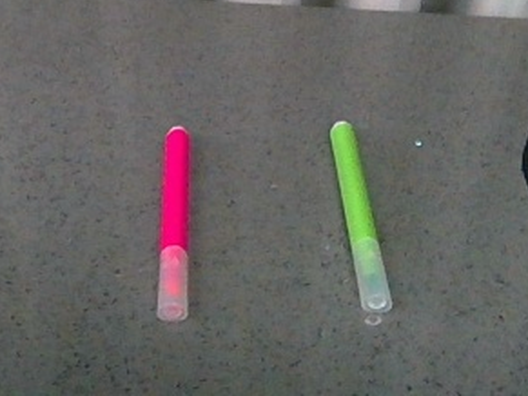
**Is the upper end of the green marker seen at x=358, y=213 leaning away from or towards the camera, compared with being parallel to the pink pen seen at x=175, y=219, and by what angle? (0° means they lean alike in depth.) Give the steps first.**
Ends: upper x=339, y=122; lower x=377, y=312
Axis, lower to upper (right, down, forward): (-0.04, -0.75, 0.66)
Other ends: upper x=179, y=126; lower x=171, y=321
Other axis, lower to upper: (-0.05, -0.75, 0.66)
Result: 0 deg

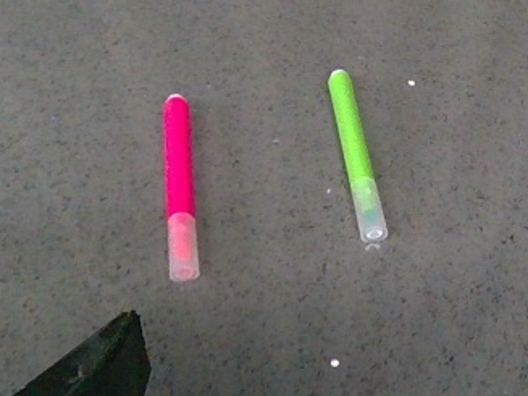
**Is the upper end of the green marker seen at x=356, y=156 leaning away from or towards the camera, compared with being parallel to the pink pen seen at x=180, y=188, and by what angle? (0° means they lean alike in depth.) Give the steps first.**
Ends: upper x=336, y=70; lower x=375, y=241
Axis, lower to upper (right, down, forward): (-0.08, -0.77, 0.63)
Other ends: upper x=176, y=94; lower x=184, y=281
Other axis, lower to upper: (-0.11, -0.78, 0.62)
Result: away by 1 deg

